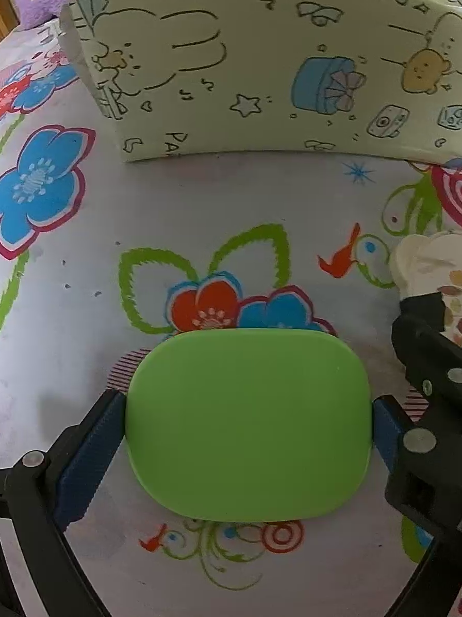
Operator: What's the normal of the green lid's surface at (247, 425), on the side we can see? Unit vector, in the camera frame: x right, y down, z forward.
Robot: x=-0.05, y=-0.23, z=-0.97
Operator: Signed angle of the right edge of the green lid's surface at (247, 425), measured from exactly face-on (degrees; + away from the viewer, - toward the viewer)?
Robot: 0
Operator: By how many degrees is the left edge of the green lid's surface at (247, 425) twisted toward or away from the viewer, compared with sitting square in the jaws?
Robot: 1° away from the viewer
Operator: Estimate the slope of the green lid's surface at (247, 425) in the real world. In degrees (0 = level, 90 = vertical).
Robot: 2°
